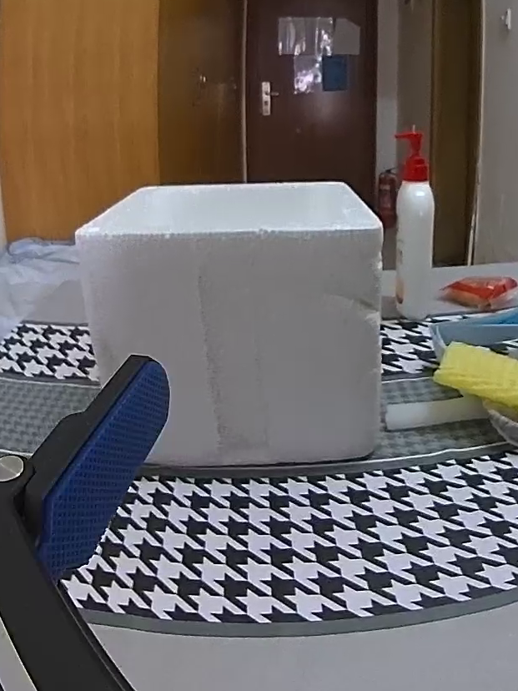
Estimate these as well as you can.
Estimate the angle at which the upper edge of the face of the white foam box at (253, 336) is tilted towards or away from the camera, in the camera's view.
26° towards the camera.
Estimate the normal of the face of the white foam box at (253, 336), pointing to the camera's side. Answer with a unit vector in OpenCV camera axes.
(0.00, 0.45, -0.89)
